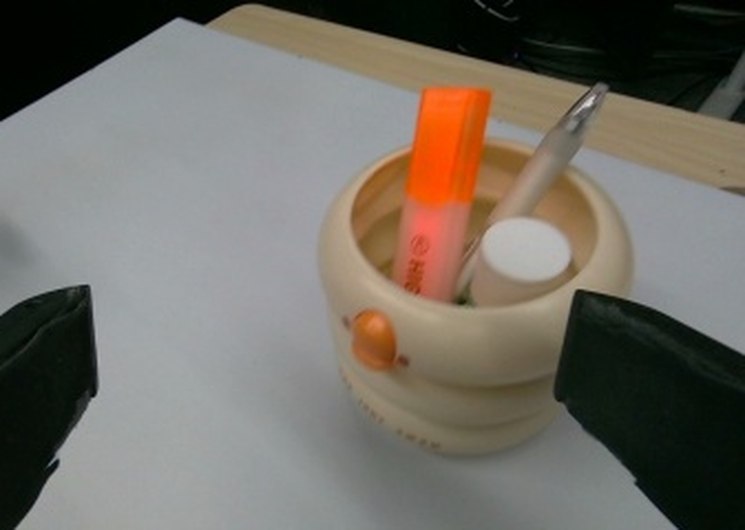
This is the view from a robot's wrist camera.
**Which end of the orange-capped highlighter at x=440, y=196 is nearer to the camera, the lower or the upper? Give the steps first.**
Ends: upper x=459, y=88; lower x=421, y=297
Axis, lower to upper (right, down, forward): x=0.12, y=-0.92, z=-0.37
Result: upper

